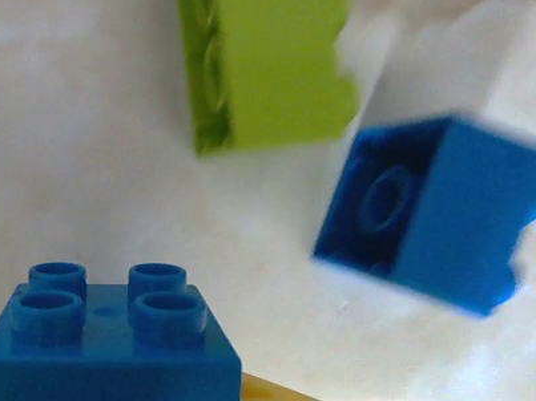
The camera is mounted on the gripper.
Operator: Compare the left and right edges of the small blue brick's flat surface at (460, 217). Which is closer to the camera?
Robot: the left edge
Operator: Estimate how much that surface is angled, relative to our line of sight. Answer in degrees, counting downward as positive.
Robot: 4
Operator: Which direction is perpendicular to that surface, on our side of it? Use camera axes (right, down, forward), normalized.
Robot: [0.33, 0.03, -0.95]
